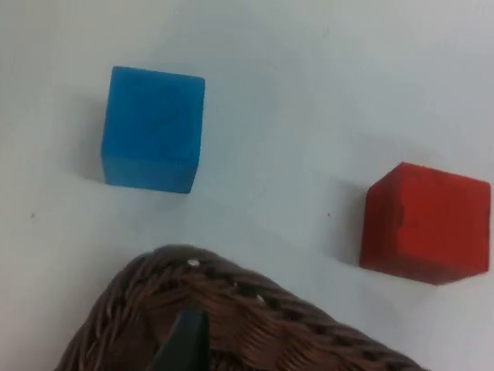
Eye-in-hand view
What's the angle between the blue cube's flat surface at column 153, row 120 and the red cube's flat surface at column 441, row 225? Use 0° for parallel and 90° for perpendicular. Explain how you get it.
Normal (right, down, forward): x=0.16, y=-0.31, z=-0.94
Other normal: x=0.16, y=-0.31, z=-0.94
Result: 0°
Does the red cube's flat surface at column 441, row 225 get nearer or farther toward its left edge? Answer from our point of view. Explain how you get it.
Normal (right, down, forward): x=0.16, y=-0.31, z=-0.94
Result: Nearer
